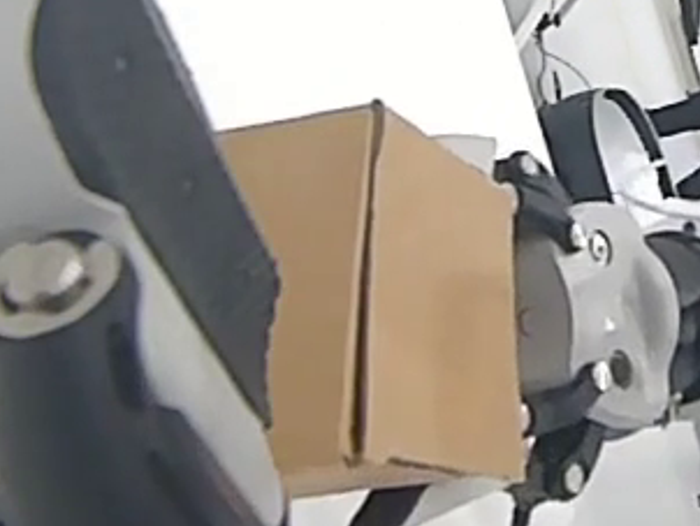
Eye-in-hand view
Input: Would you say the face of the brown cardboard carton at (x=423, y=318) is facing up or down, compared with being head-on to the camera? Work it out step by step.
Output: Normal (right, down, forward): x=0.86, y=-0.10, z=-0.49
Result: up
